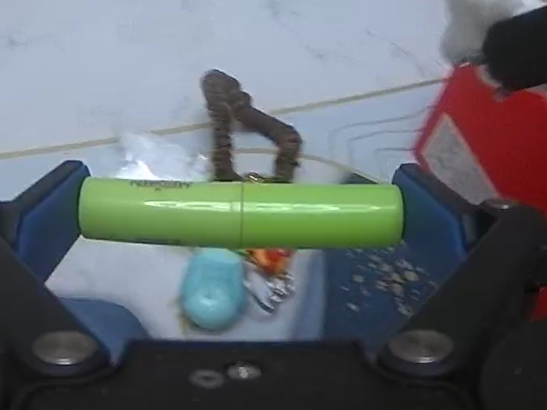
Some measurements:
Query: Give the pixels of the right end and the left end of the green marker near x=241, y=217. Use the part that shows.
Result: x=405, y=214 and x=77, y=210
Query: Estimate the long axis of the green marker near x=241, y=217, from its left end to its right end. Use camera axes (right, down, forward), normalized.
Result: [1.00, 0.00, 0.04]
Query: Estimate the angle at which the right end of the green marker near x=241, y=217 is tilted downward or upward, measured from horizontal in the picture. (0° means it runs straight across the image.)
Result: 1° down
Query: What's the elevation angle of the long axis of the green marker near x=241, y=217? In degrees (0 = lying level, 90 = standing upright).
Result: 9°
